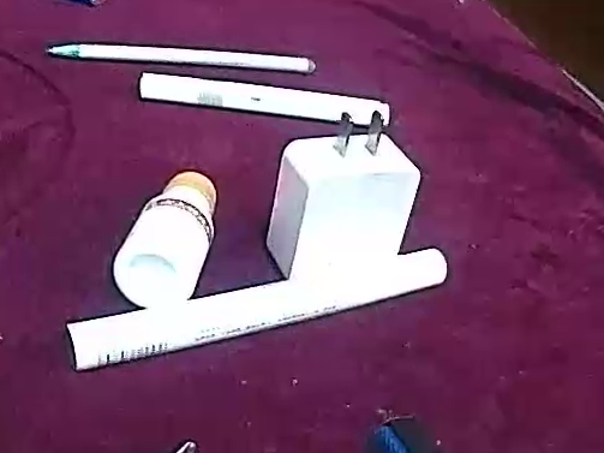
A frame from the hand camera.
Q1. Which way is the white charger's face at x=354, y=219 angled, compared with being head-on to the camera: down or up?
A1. down

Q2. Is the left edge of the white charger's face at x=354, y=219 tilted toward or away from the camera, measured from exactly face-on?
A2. toward

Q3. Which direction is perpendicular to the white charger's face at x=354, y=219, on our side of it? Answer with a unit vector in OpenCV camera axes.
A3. [0.39, 0.52, -0.76]

